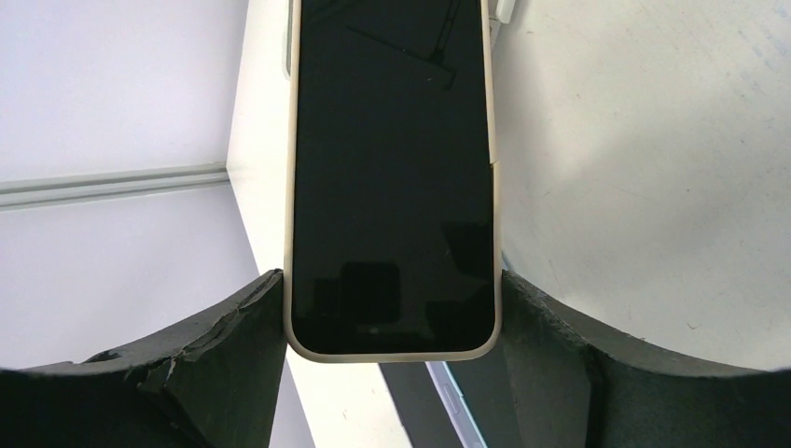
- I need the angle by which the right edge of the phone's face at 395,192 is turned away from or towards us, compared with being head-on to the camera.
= 1 degree away
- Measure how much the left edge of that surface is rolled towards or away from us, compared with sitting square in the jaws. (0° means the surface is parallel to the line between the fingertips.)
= 2 degrees towards
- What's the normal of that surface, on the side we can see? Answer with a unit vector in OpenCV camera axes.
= x=0.02, y=-0.05, z=-1.00
